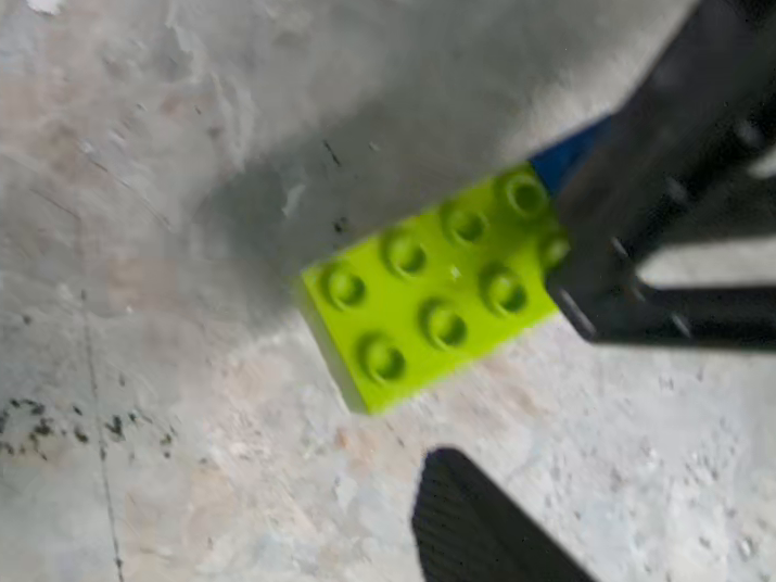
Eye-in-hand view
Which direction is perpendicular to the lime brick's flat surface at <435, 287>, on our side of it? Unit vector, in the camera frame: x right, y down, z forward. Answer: x=0.26, y=0.03, z=-0.97
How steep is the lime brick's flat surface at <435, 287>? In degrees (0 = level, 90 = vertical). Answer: 7°
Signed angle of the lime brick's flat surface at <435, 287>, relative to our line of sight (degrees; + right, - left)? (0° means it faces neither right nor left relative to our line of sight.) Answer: 18
